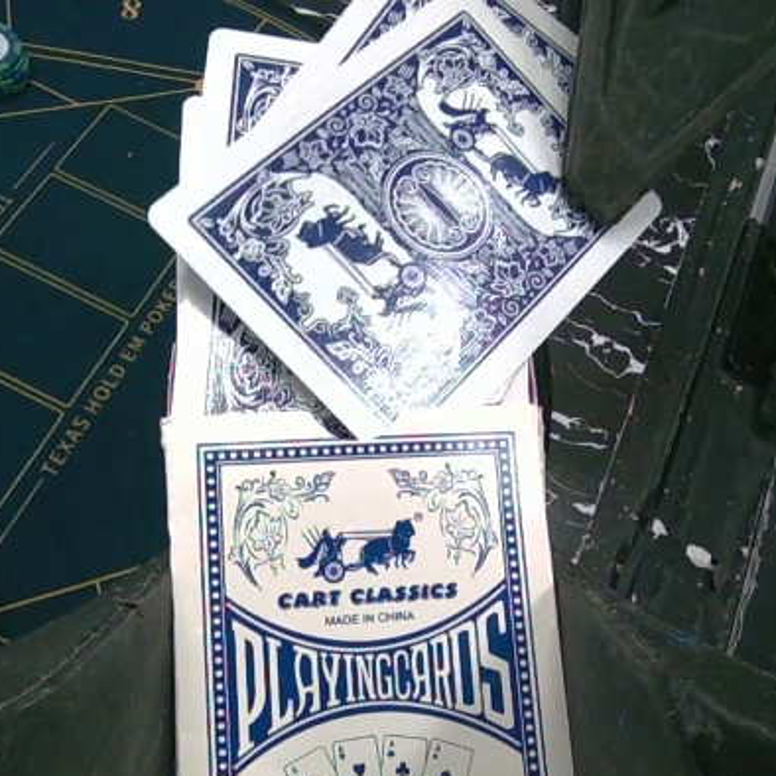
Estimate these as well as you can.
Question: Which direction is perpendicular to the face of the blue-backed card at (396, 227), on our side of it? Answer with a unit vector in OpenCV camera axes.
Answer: [0.15, -0.31, -0.94]

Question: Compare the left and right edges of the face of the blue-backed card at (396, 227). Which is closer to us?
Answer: Left

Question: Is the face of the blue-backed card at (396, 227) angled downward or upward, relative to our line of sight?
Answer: Up

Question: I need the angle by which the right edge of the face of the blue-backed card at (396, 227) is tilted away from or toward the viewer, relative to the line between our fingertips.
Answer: Away by 8°

